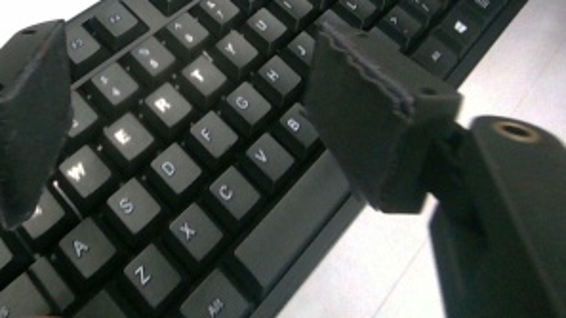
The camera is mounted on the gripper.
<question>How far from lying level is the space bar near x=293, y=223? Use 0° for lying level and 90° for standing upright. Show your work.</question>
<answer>Ends: upper x=342, y=164; lower x=242, y=283
Axis, lower to upper (right, down, forward): [0.59, -0.64, 0.49]
Up: [0.37, -0.30, -0.88]
Result: 1°.</answer>
